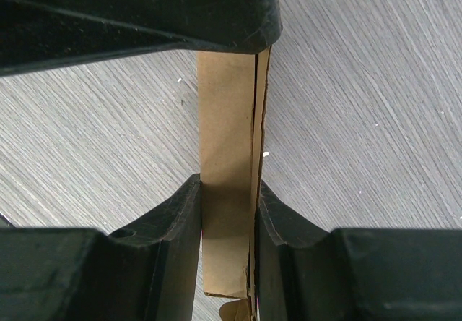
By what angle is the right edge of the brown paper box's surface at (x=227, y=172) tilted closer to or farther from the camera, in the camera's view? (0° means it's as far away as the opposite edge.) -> 9 deg closer to the camera
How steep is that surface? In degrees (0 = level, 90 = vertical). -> 9 deg
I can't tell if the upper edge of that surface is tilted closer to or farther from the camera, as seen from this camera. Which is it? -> closer to the camera
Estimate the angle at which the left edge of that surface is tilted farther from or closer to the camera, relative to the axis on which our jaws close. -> 7 deg farther from the camera
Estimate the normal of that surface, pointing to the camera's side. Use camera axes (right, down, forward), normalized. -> (-0.13, 0.32, -0.94)
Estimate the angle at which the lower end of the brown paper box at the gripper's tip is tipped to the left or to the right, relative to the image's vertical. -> 3 deg to the left
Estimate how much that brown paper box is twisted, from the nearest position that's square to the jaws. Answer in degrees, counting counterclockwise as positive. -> -3
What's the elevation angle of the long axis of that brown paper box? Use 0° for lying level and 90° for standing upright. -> 1 deg
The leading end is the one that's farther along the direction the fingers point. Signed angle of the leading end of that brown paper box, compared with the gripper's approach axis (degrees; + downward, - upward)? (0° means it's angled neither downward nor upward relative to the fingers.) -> -57
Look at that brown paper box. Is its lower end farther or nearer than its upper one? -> farther
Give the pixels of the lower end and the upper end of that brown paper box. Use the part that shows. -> (x=222, y=297) and (x=236, y=47)
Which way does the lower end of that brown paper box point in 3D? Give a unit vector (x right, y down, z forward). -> (-0.05, 0.94, 0.33)
